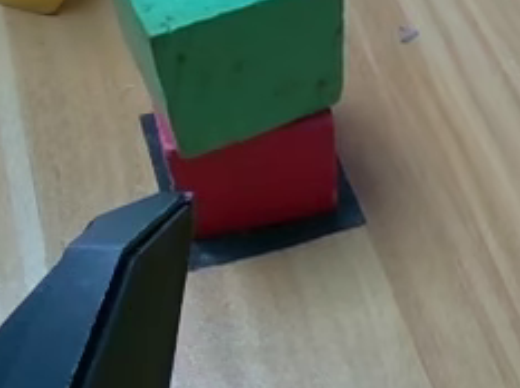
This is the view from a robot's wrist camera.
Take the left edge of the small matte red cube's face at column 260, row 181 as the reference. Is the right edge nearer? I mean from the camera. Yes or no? no
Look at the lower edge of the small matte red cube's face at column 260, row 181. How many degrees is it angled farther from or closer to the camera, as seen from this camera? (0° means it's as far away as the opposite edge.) 53 degrees farther
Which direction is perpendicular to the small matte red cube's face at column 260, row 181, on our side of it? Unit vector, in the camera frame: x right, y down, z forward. x=0.22, y=0.79, z=-0.57
